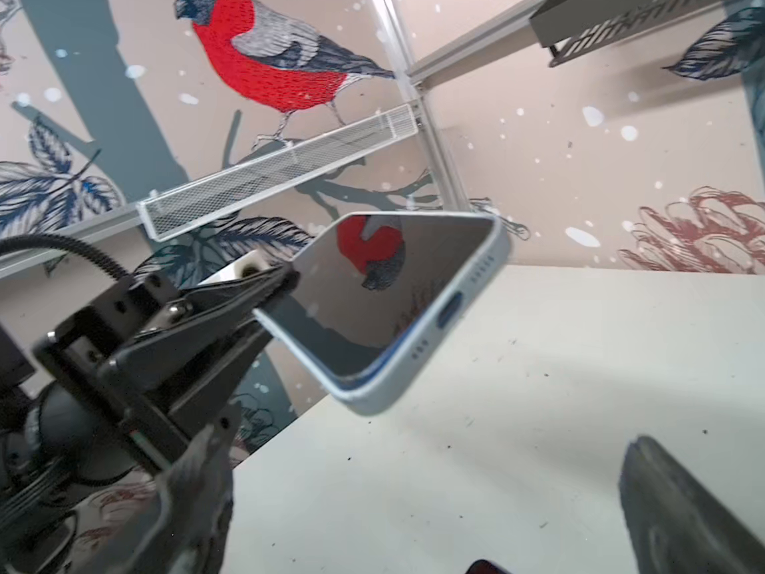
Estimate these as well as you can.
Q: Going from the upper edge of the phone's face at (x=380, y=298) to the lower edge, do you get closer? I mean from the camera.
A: yes
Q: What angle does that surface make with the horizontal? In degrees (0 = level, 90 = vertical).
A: 17°
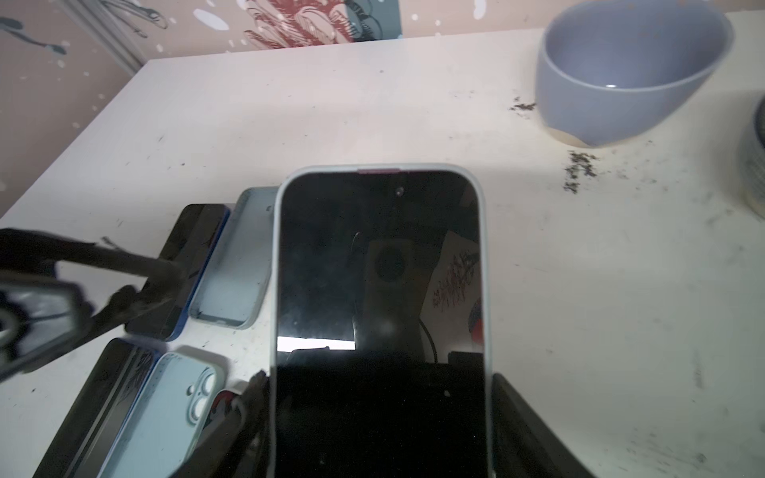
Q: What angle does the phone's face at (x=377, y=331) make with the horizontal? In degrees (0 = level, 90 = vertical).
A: 26°
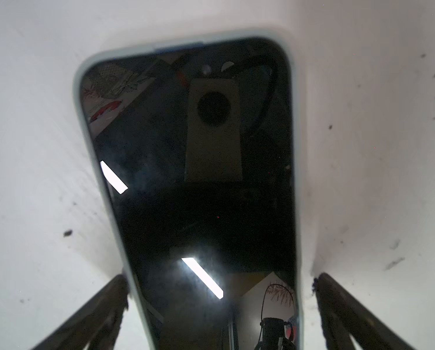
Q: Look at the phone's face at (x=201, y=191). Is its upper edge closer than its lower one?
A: yes
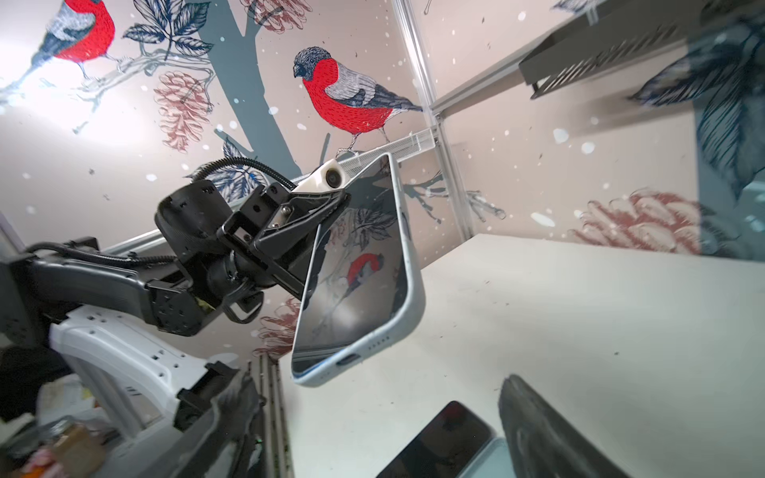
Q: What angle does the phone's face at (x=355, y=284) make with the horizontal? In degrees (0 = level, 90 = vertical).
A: 28°
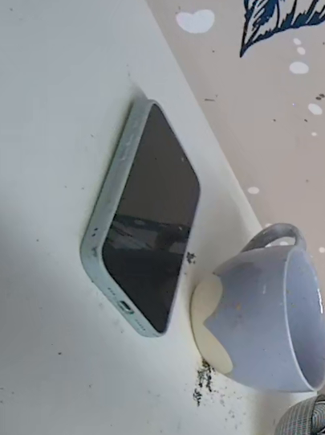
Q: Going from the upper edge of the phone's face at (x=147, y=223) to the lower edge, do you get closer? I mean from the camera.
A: yes
